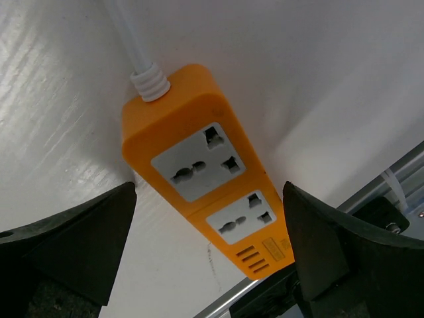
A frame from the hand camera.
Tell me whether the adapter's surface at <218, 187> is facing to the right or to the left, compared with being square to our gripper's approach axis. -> right
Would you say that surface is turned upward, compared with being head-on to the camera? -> no
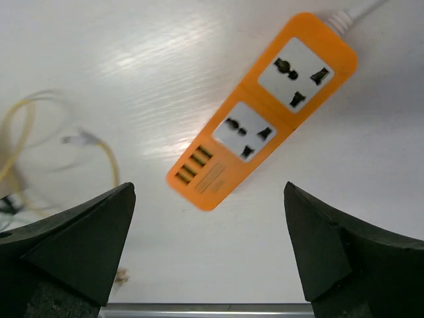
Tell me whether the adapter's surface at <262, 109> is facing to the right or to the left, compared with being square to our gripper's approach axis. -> left
